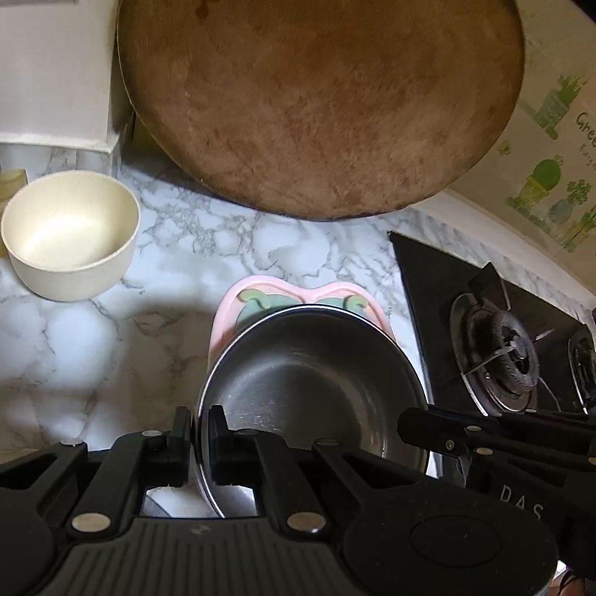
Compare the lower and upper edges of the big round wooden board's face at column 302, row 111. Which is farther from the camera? lower
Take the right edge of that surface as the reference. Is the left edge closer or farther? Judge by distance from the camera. closer
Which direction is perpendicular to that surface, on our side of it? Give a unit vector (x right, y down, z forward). x=0.11, y=0.84, z=-0.52
